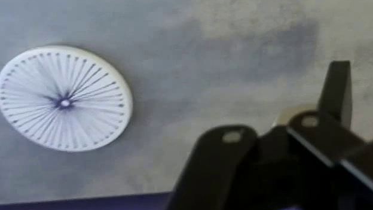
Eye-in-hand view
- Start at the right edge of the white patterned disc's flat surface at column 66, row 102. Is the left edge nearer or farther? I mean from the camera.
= farther
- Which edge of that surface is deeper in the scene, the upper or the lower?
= the lower edge
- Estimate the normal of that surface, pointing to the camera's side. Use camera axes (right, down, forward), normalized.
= [-0.25, 0.54, -0.80]
